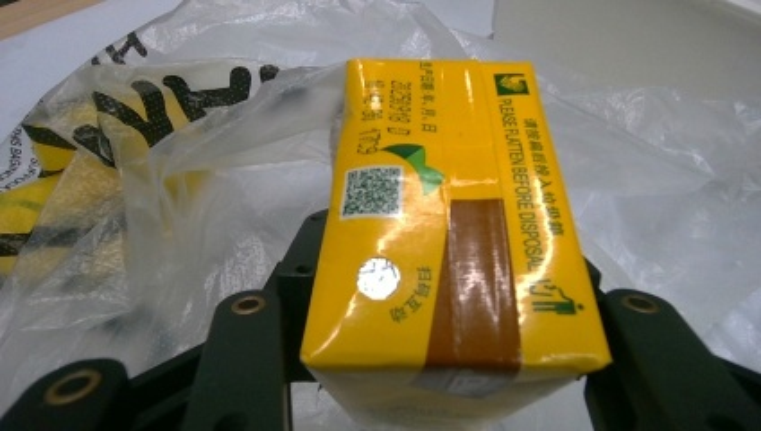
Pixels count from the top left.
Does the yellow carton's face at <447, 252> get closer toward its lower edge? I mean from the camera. yes
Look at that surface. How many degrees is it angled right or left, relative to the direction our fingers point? 0°
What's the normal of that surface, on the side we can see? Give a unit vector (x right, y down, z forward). x=-0.01, y=-0.46, z=-0.89
